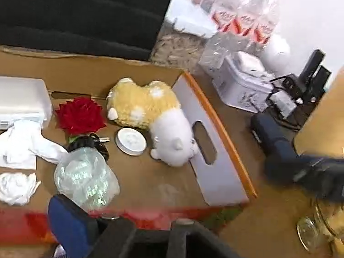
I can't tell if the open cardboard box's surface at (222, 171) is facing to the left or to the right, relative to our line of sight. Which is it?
To the left
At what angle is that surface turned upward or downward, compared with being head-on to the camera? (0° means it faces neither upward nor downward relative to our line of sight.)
9° upward
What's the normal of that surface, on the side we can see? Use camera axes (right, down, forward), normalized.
x=-0.76, y=-0.18, z=-0.63
